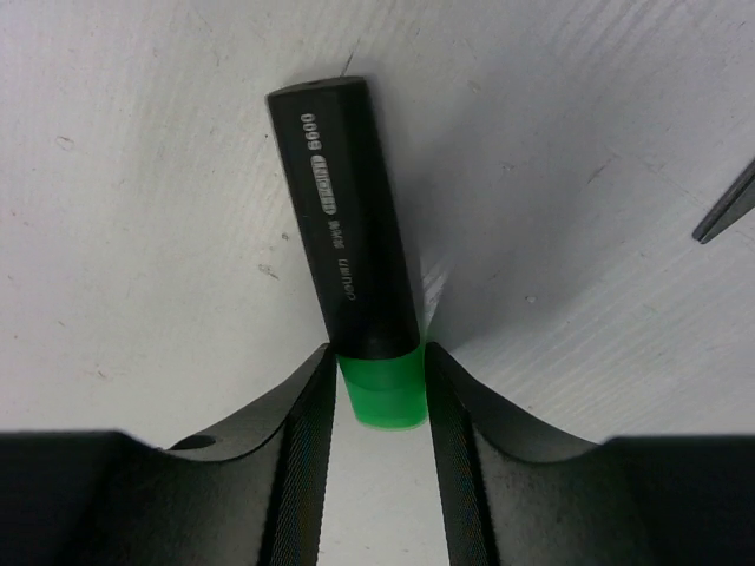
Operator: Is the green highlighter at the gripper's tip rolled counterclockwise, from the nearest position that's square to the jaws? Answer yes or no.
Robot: Yes.
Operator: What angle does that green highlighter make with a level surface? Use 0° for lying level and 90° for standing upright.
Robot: 4 degrees.
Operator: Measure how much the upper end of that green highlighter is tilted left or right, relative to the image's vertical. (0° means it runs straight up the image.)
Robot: 12 degrees left.
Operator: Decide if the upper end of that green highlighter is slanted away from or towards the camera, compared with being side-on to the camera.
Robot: Towards the camera.
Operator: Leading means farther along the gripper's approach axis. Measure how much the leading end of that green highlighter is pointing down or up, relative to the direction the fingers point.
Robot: 70 degrees up.
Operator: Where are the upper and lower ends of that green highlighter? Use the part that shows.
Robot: 317,80 and 394,432
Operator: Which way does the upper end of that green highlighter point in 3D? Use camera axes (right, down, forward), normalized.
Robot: x=-0.17, y=-0.86, z=-0.48
